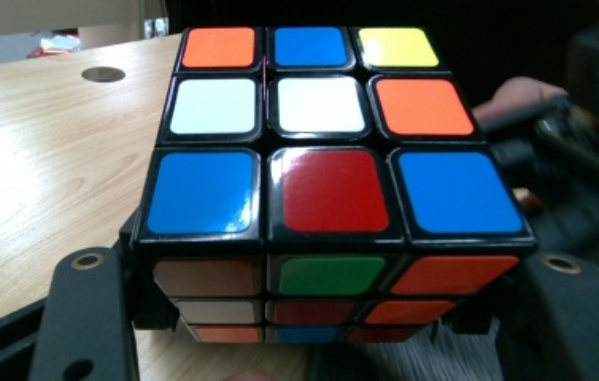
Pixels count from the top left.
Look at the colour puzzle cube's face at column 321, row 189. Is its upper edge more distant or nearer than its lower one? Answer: more distant
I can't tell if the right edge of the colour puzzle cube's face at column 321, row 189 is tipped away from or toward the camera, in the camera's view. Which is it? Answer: away from the camera
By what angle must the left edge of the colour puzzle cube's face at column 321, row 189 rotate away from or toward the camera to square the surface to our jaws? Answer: 0 deg
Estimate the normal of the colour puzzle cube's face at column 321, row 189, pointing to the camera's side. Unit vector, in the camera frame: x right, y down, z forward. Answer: [0.10, -0.53, -0.84]
